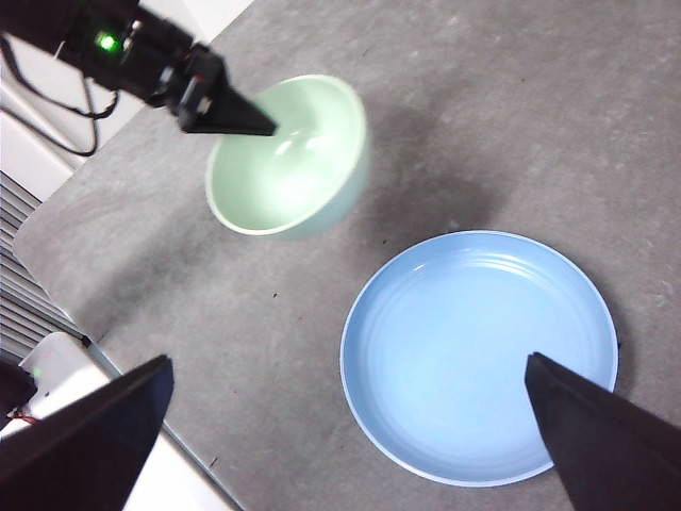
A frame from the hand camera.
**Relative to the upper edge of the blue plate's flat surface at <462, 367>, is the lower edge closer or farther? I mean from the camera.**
Closer.

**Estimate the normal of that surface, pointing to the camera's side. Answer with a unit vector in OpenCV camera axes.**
x=-0.33, y=-0.53, z=-0.78

